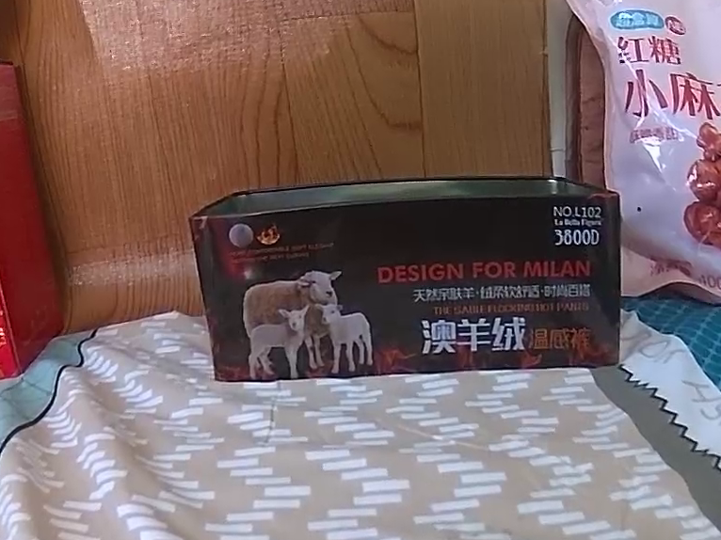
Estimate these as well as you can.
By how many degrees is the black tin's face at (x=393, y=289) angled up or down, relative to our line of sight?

13° down

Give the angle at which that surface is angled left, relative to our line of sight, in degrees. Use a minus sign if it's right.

-3

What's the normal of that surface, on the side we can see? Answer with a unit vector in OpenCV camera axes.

(0.00, 0.19, -0.98)

